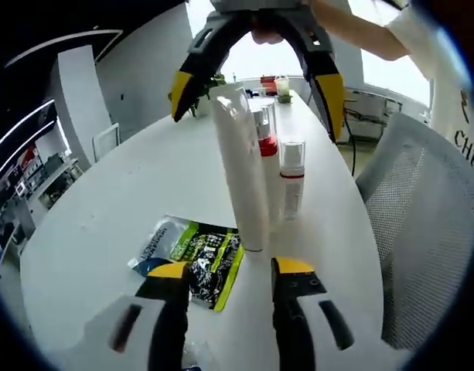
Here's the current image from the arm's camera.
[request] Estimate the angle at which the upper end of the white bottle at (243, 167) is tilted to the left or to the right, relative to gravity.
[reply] 1° left.
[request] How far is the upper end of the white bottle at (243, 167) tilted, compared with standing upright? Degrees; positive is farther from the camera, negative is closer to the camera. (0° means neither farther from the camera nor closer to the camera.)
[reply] 0
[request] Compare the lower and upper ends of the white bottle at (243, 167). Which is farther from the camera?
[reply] Lower.
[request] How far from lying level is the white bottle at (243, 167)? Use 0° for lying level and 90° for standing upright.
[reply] 89°.
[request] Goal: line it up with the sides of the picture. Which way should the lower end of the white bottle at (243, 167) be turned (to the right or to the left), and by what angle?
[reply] Turn it 10° left.
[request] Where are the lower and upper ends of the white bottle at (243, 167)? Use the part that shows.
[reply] (256, 251) and (227, 85)
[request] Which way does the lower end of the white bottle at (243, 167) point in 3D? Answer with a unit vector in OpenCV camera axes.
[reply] x=0.17, y=0.78, z=0.60
